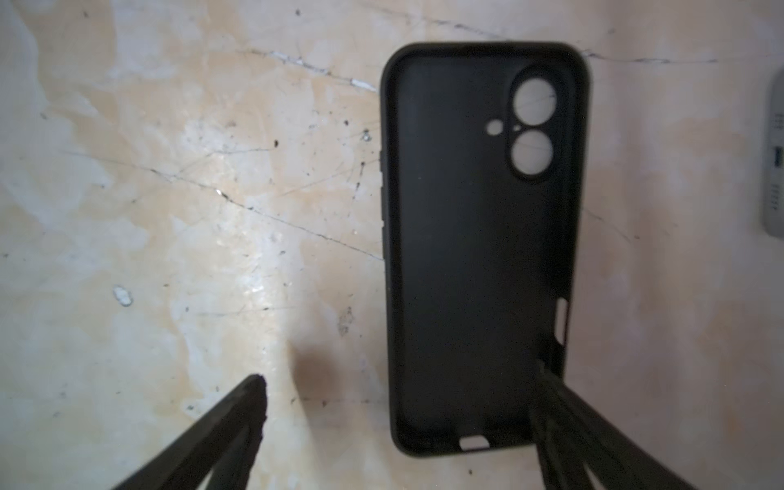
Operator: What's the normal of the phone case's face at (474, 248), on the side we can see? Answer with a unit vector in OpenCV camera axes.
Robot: (0.09, 0.17, -0.98)
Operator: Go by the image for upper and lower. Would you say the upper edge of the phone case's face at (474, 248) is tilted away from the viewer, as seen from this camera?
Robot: no
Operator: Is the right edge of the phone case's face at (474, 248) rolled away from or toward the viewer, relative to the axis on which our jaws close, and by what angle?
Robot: away by 6 degrees
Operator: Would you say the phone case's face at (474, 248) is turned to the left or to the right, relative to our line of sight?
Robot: right
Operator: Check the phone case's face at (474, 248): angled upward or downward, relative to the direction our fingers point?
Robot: up
